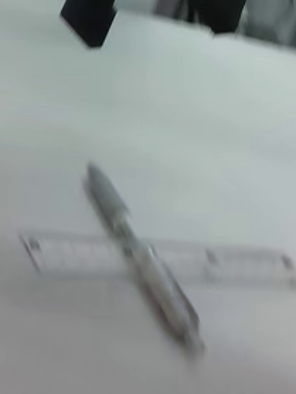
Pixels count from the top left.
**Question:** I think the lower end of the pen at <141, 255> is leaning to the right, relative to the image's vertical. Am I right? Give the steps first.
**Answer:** Ends: lower <201, 350>; upper <85, 167>
Result: yes

